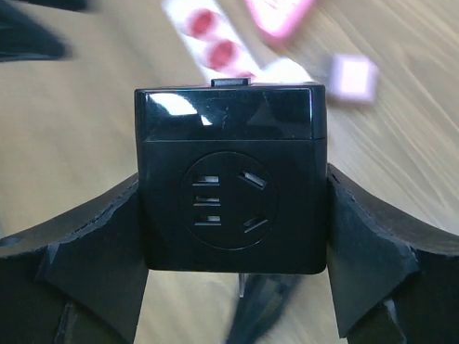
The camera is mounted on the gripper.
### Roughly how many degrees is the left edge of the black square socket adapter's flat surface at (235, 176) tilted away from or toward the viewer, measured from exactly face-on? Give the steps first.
Normal (right, down, forward): [-0.15, 0.21, -0.96]
Result: 8° away from the viewer

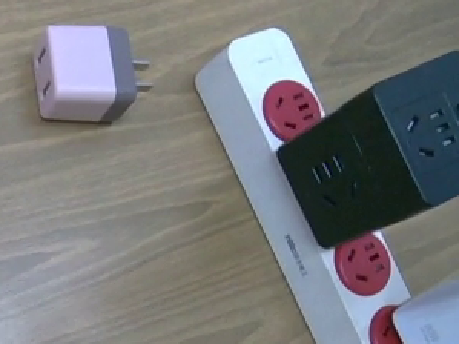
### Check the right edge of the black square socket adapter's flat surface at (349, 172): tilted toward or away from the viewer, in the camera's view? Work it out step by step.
Normal (right, down, forward): [-0.69, 0.26, -0.68]
Result: Toward the viewer

